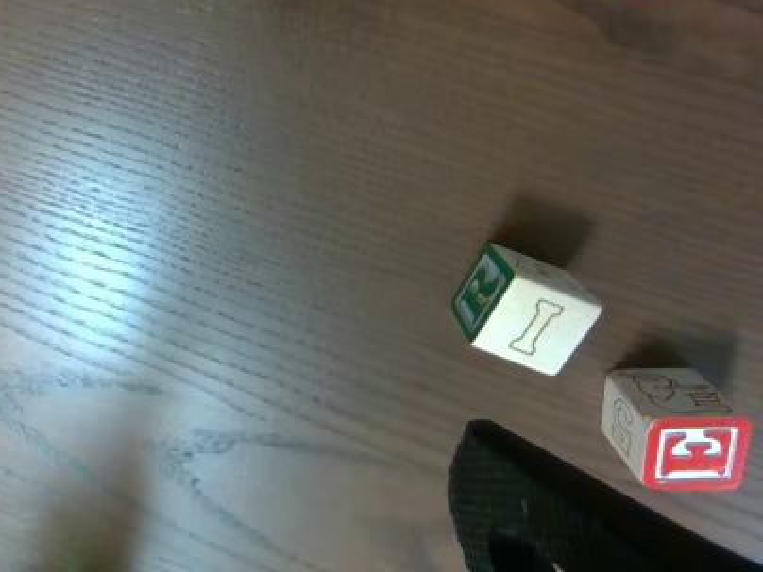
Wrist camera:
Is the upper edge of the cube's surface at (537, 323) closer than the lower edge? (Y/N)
Y
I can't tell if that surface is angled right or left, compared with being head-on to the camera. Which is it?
right
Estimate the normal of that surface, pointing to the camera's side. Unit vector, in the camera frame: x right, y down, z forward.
(0.12, 0.44, -0.89)
